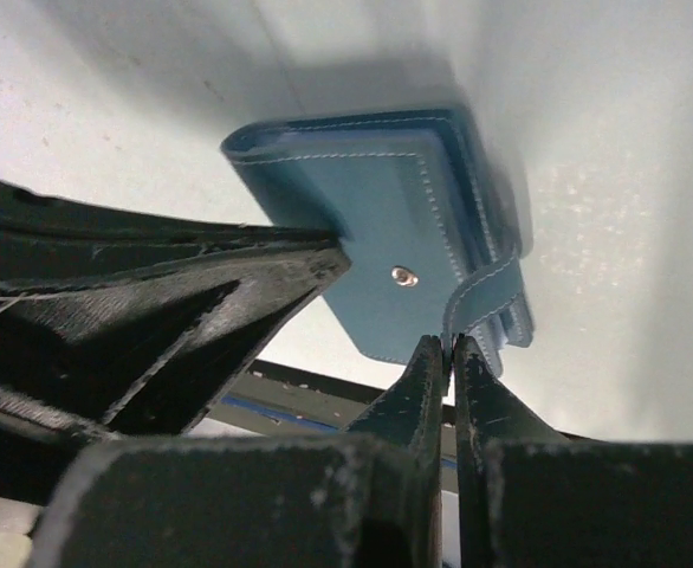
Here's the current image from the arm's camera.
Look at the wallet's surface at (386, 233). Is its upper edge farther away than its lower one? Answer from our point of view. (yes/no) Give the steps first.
Normal (right, down, forward): (-0.46, 0.71, -0.53)
Result: no
